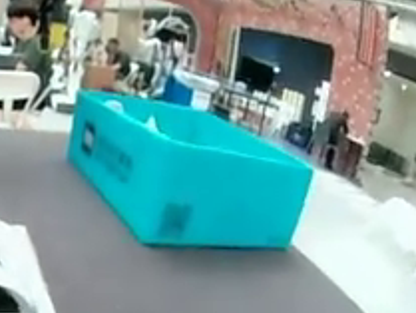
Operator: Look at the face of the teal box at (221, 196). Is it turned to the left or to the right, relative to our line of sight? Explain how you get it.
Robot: Normal (right, down, forward): x=0.56, y=0.31, z=-0.77
Result: right
